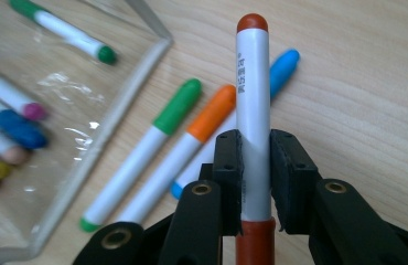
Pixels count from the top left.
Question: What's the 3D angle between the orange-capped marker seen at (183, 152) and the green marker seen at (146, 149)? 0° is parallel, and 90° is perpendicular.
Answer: 3°

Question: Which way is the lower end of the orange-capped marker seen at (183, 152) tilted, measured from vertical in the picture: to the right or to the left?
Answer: Left

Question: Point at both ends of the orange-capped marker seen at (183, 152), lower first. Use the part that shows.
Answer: (124, 225) and (234, 87)

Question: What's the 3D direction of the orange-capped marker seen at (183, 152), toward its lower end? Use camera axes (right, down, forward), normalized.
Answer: x=-0.62, y=0.78, z=0.01

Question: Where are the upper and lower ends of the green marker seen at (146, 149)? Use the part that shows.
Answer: (198, 80) and (85, 230)

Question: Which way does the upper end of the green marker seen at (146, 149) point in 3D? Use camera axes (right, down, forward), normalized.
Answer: x=0.59, y=-0.81, z=0.02

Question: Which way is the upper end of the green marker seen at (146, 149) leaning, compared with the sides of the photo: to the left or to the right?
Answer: Right

